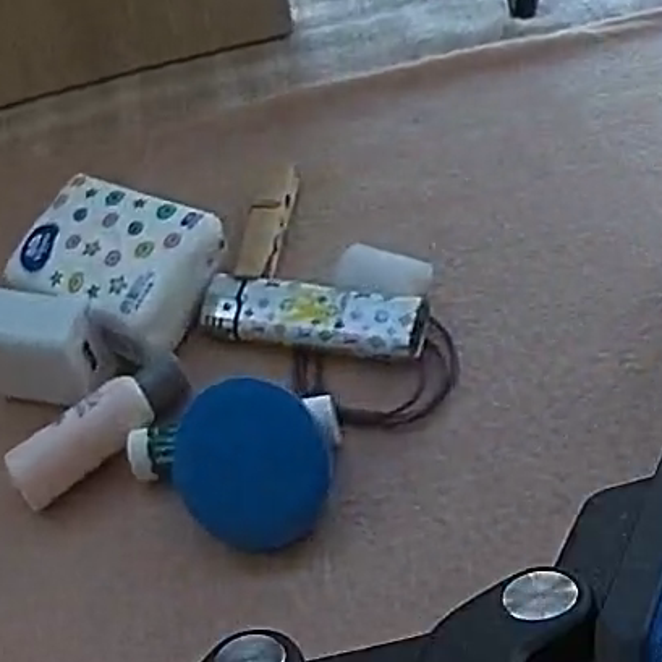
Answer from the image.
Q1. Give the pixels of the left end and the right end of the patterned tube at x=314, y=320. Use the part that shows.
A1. x=199, y=303 and x=430, y=334

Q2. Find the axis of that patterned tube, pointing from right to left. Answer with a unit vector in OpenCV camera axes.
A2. [-0.91, -0.09, 0.39]

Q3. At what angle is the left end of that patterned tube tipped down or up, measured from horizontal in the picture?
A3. Up by 8 degrees

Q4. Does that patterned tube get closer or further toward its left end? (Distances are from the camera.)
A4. Further

